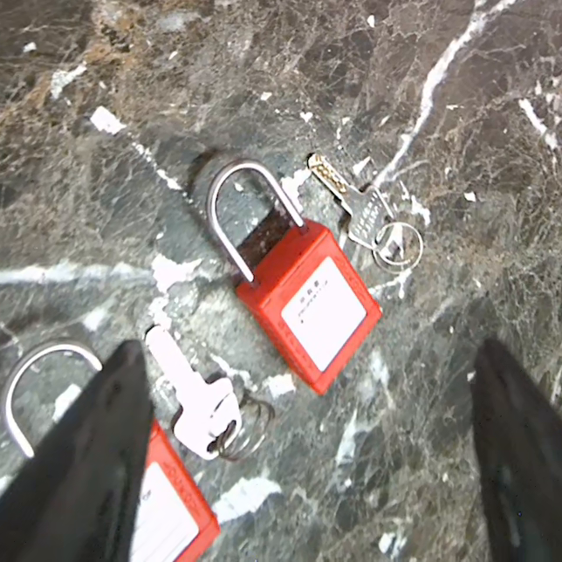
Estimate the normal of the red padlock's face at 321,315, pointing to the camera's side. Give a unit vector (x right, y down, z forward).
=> x=0.48, y=0.26, z=-0.83
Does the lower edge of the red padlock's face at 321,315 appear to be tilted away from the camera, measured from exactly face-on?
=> Yes
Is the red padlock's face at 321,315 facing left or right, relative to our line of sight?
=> Right
